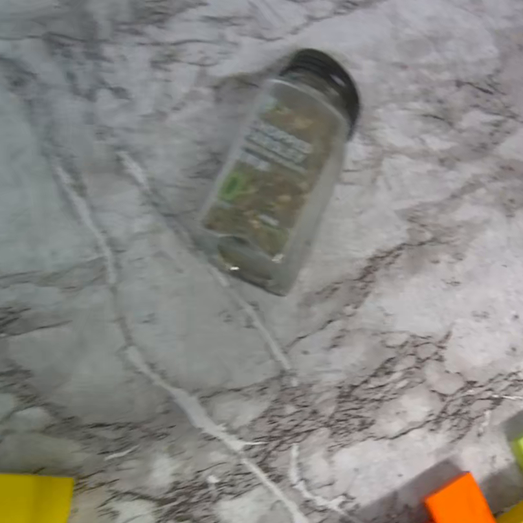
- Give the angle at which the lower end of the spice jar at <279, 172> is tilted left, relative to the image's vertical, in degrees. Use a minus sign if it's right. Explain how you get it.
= Ends: lower <236, 276>; upper <328, 55>
Result: 23
